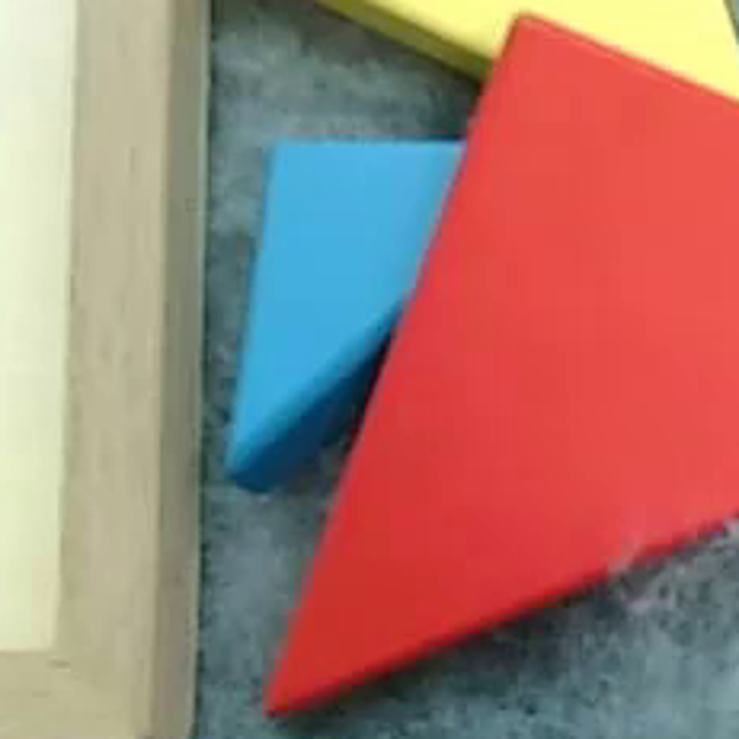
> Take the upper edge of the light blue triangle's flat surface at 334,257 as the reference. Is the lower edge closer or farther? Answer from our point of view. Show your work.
Normal (right, down, forward): x=-0.37, y=-0.29, z=-0.88
Result: closer
